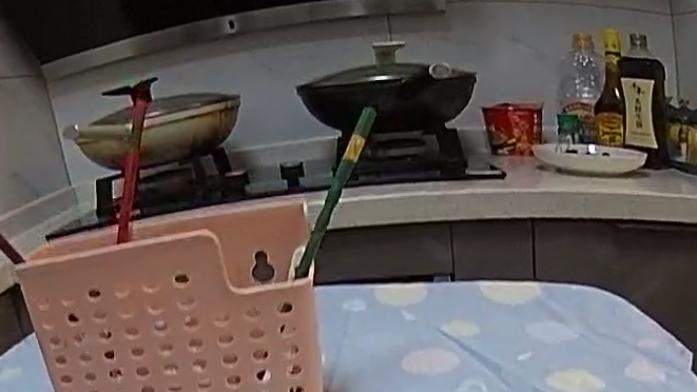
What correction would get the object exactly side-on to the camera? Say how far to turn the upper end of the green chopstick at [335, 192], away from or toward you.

Turn it 5° toward me

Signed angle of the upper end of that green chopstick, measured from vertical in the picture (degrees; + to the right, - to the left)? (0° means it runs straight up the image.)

23

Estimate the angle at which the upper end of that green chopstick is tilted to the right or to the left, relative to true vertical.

30° right

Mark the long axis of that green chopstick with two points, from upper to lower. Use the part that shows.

[372, 105] and [298, 280]

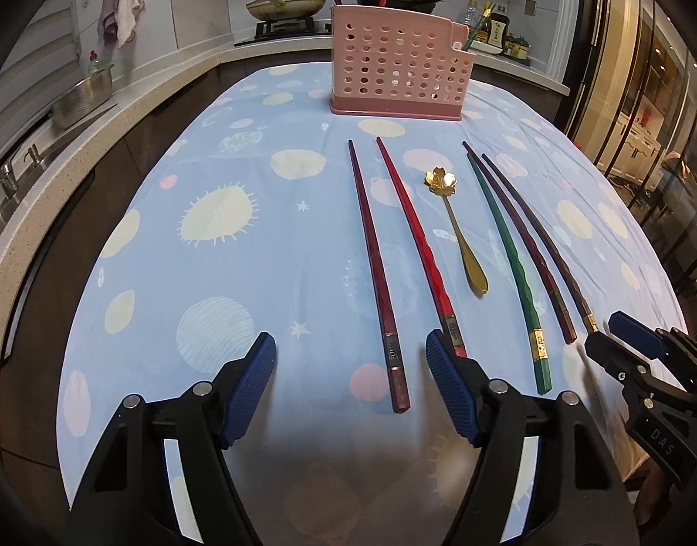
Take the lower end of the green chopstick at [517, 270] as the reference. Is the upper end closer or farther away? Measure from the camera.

Farther away

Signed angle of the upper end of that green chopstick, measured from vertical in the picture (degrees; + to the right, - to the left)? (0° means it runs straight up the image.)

-18

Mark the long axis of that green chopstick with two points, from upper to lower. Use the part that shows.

[467, 152] and [545, 393]

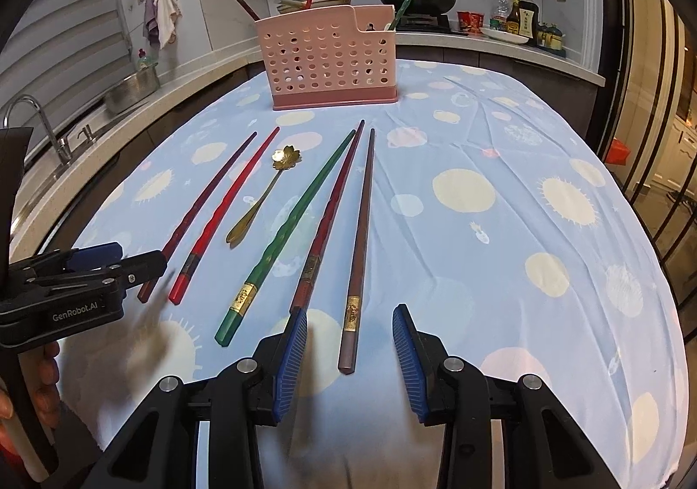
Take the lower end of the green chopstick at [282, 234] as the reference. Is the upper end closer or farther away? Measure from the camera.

Farther away

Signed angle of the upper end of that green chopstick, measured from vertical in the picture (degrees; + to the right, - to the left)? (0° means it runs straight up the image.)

32

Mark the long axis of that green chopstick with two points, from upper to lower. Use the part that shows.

[355, 130] and [219, 344]

